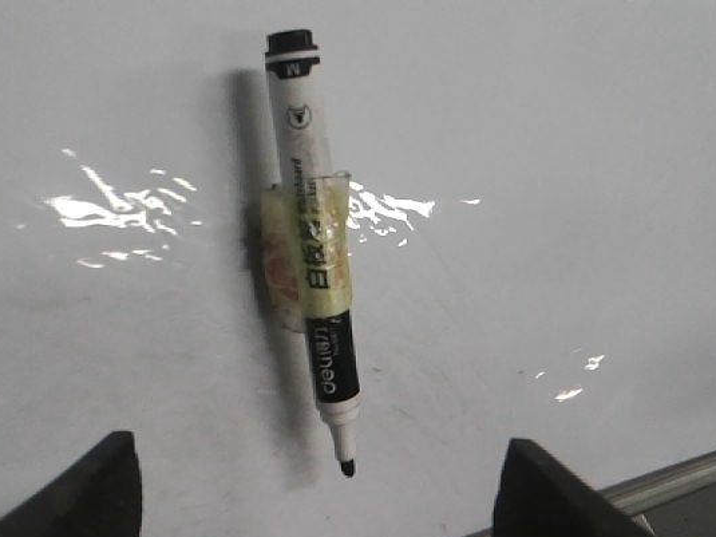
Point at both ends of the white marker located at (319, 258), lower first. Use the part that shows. (348, 476) and (289, 30)
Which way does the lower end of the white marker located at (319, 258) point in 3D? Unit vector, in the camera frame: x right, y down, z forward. x=0.11, y=0.96, z=0.25
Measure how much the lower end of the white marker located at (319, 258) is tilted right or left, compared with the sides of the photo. 8 degrees right
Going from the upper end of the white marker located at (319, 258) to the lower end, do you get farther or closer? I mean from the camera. farther
